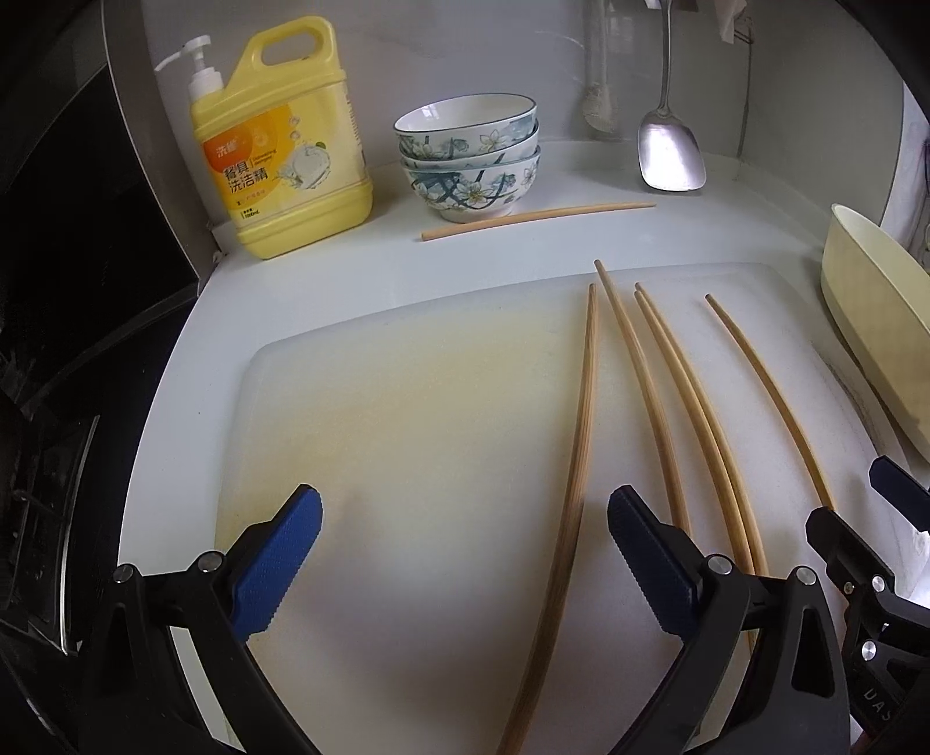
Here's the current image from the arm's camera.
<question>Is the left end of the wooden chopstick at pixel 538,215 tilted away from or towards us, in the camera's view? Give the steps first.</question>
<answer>Ends: left 421,238; right 655,204
Axis, right to left (right, down, forward): x=-0.96, y=0.26, z=-0.08
Result: towards</answer>
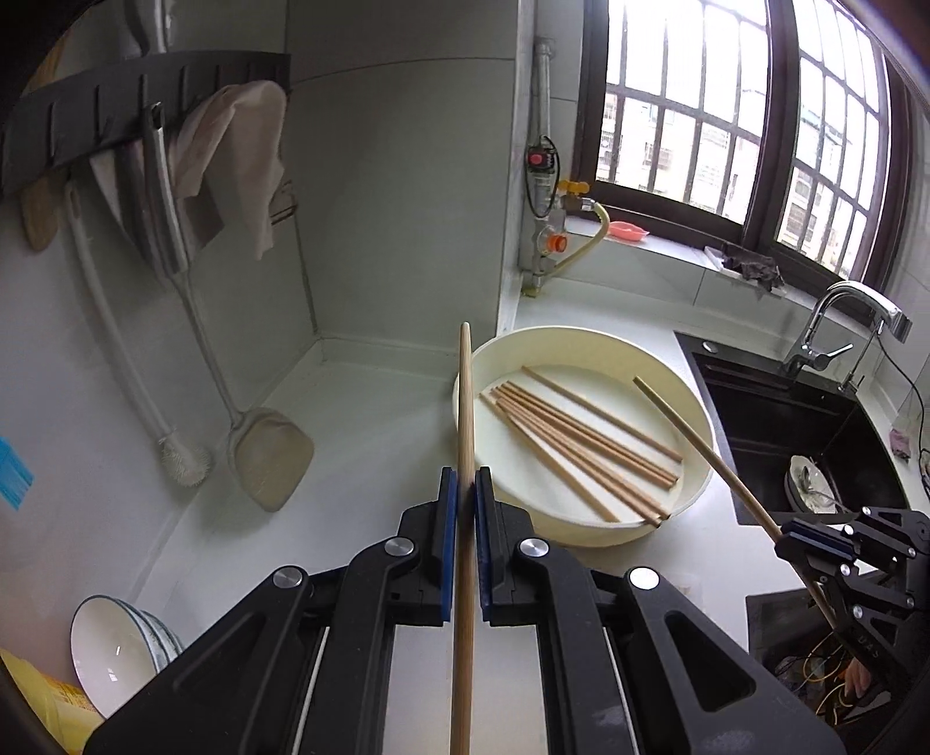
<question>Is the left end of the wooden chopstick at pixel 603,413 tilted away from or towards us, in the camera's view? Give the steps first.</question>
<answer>Ends: left 521,368; right 682,460
Axis, right to left (right, down, forward): x=-0.69, y=-0.43, z=0.58
Result: away</answer>
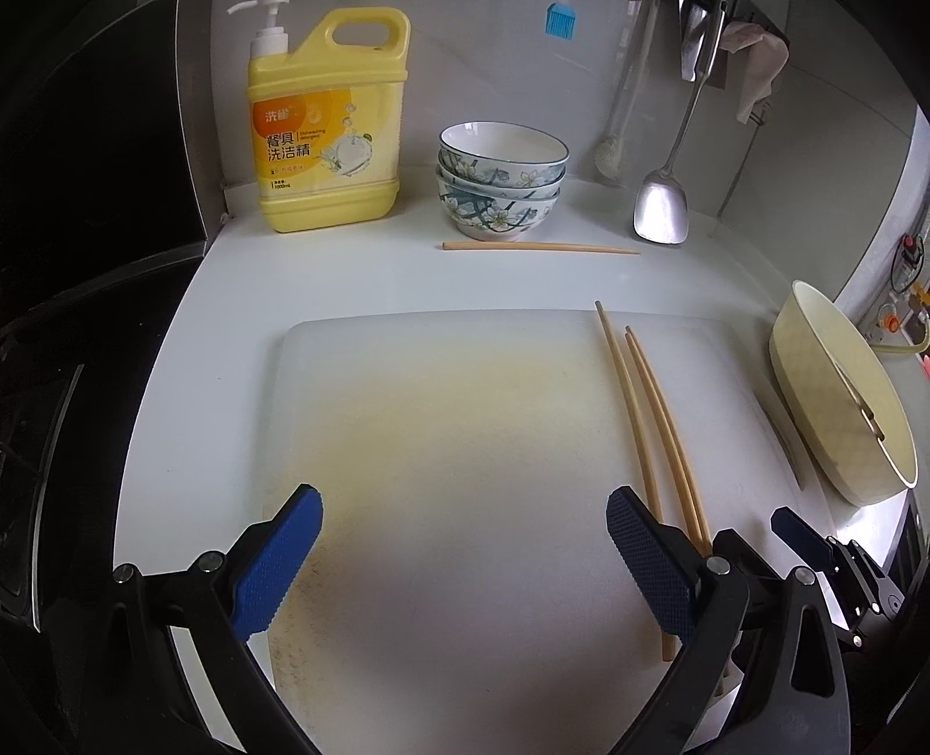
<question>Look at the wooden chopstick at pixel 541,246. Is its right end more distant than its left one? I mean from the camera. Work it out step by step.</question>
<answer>Ends: right 639,252; left 441,246
Axis, left to right (right, down, forward): x=0.95, y=-0.13, z=0.27
Result: yes</answer>
